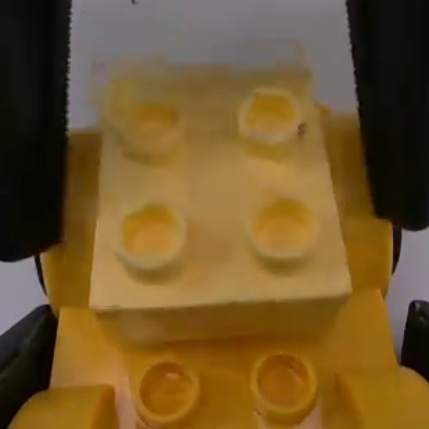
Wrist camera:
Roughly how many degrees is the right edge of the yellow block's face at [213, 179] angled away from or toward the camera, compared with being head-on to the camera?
Toward by 2 degrees.
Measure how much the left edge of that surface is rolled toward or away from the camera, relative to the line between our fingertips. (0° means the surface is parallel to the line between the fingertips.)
0 degrees.
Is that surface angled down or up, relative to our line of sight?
Up.
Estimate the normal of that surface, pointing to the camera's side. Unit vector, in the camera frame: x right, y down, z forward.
x=-0.04, y=-0.39, z=-0.92
